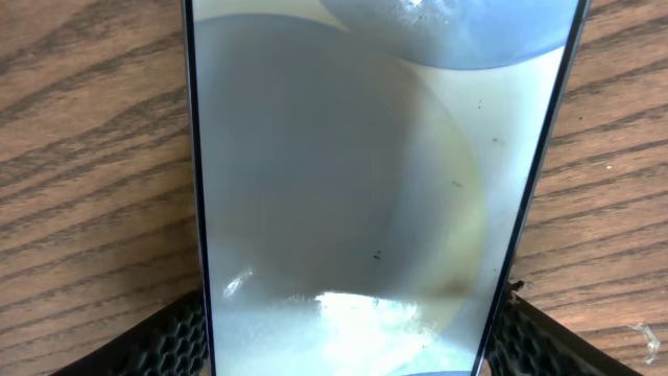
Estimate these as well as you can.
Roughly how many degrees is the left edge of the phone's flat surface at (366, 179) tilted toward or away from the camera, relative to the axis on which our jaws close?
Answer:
1° away from the camera.
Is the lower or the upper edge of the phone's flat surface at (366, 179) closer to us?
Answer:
The upper edge.
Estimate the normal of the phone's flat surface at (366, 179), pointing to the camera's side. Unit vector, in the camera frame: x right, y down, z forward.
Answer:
x=-0.02, y=0.33, z=-0.94
